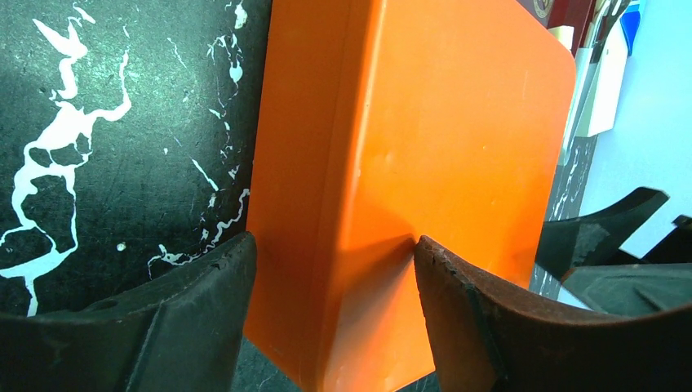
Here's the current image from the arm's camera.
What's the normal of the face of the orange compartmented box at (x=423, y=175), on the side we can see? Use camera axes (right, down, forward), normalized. x=0.67, y=0.19, z=-0.72
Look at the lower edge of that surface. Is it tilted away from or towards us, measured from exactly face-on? Away from us.
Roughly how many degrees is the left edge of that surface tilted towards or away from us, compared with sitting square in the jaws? 41° towards us.
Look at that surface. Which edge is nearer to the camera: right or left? The left edge.
